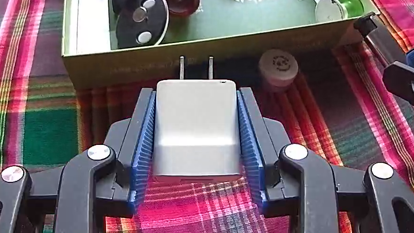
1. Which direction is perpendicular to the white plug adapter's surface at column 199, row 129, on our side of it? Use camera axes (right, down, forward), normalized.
x=0.06, y=-0.37, z=-0.93
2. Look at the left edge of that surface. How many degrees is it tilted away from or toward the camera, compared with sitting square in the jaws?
1 degree toward
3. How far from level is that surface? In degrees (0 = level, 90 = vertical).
5 degrees
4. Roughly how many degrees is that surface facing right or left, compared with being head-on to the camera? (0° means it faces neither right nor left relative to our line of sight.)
3 degrees right
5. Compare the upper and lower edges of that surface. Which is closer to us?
Lower
